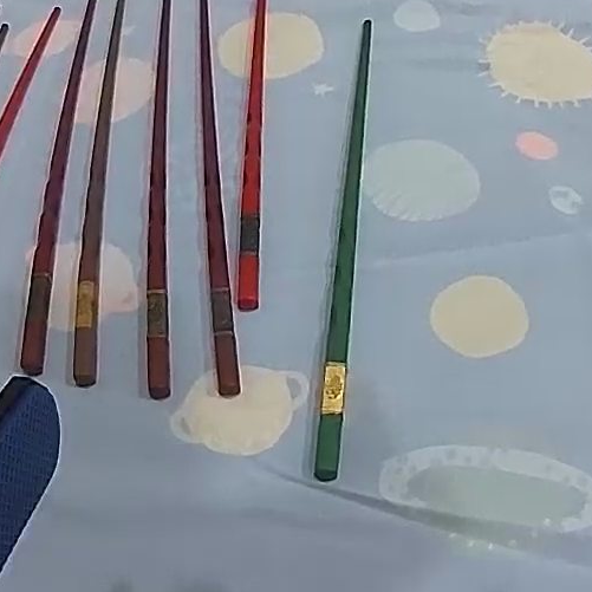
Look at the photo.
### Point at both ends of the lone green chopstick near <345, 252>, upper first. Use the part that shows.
<367, 20> and <323, 482>

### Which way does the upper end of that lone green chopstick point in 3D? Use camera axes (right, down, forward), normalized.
(0.12, -0.81, 0.58)

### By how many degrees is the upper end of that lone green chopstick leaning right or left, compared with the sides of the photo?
right by 5 degrees

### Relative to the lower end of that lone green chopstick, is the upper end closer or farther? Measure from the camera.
farther

